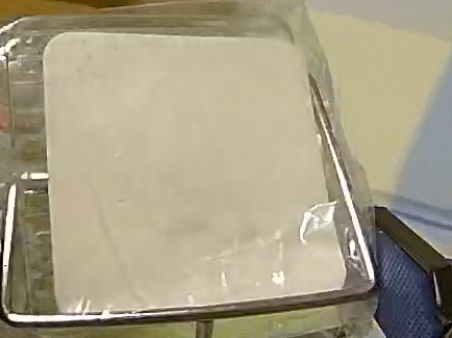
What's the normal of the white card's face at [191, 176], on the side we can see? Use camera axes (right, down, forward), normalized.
(0.19, -0.32, -0.93)
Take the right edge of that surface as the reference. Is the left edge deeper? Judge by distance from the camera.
no
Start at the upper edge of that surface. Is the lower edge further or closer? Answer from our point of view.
closer
